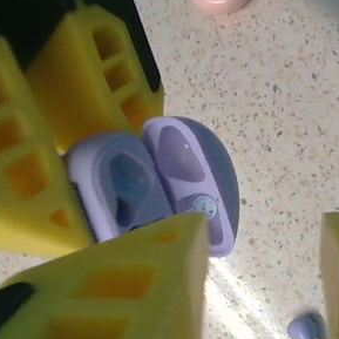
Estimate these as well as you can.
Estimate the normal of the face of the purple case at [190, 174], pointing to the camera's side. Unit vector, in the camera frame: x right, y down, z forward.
x=-0.56, y=0.36, z=-0.75

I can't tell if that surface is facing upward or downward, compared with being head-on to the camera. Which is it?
Down

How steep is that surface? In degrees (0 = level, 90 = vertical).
23°

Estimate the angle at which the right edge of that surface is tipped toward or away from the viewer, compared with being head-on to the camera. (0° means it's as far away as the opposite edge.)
Toward by 34°

